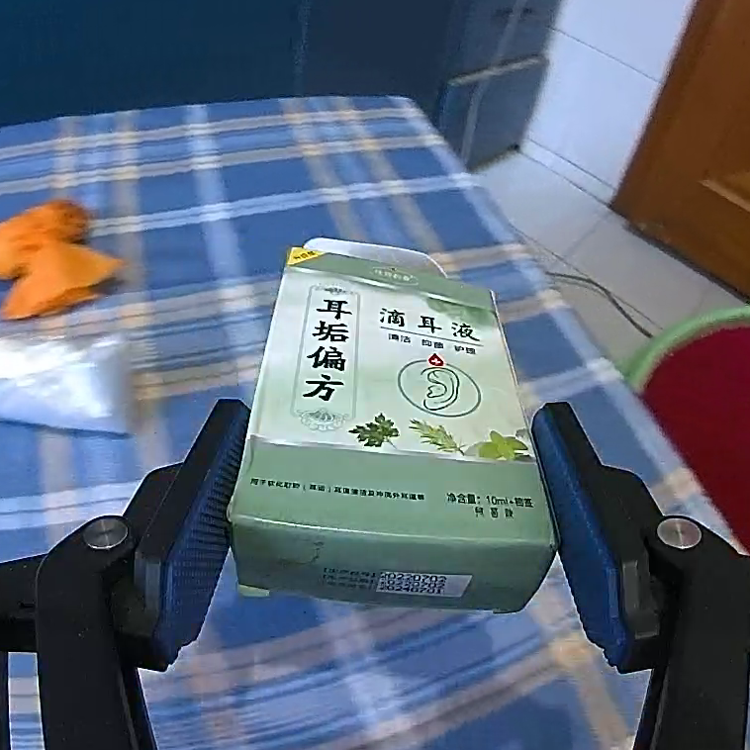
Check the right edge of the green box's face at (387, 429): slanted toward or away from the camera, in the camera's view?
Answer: Away from the camera.
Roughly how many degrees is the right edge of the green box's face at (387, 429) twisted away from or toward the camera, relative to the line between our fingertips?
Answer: Away from the camera by 7 deg.
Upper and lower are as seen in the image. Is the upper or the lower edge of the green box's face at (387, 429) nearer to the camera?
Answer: The lower edge.
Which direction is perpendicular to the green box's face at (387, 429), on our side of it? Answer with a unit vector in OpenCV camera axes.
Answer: [0.12, -0.71, -0.69]
